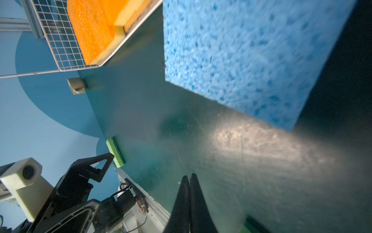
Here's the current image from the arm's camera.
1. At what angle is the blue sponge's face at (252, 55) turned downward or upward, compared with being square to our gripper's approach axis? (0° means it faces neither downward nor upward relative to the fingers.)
0°.
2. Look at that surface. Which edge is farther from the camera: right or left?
The left edge.
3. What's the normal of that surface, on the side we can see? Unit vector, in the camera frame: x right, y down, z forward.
(-0.67, 0.39, -0.64)
